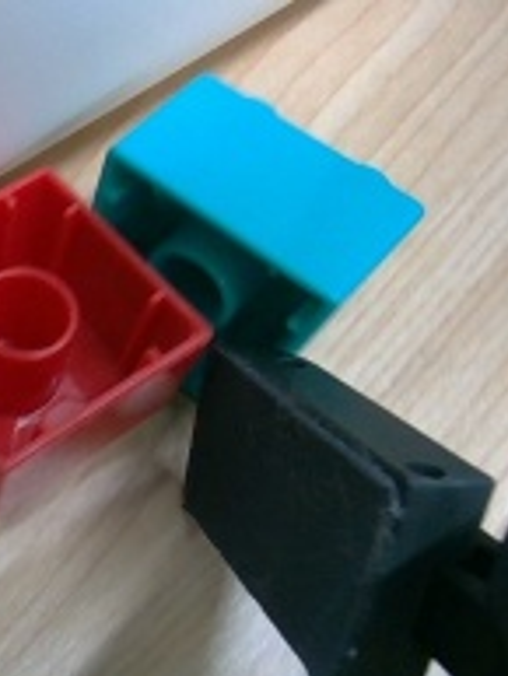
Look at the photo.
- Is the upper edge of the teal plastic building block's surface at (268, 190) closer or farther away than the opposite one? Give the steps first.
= Normal (right, down, forward): x=0.29, y=-0.49, z=-0.82
Result: farther away
